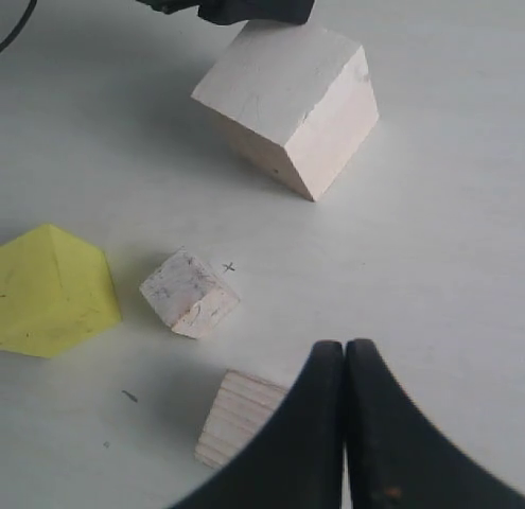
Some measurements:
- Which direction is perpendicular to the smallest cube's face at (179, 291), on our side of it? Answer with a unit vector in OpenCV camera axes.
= x=-0.33, y=-0.31, z=-0.89
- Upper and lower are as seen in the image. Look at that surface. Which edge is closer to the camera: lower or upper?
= Lower
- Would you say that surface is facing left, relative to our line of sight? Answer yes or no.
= Yes
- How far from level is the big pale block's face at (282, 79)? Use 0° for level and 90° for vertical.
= 3 degrees
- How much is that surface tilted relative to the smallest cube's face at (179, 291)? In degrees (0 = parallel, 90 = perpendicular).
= 3 degrees
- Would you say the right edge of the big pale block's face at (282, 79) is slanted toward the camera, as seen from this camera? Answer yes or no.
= Yes
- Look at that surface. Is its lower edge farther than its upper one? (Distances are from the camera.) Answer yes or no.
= No
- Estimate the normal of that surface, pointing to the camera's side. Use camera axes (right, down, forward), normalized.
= x=-0.30, y=-0.35, z=-0.89
